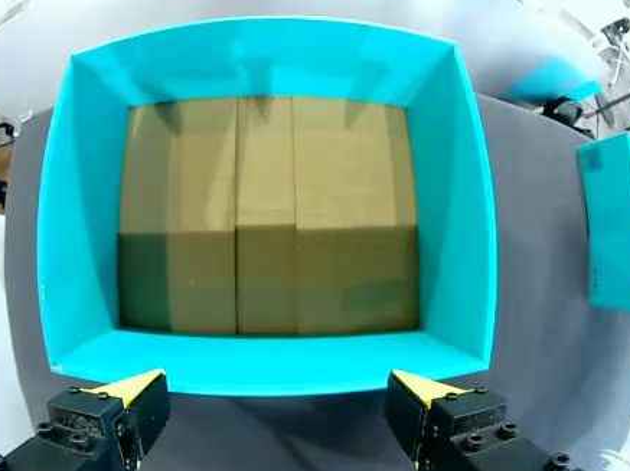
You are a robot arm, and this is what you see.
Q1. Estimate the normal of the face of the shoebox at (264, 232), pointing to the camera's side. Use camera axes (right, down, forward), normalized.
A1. (0.13, -0.08, -0.99)

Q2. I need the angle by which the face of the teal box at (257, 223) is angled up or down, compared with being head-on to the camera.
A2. 7° up.

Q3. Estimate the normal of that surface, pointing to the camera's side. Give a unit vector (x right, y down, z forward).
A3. (0.13, -0.08, -0.99)

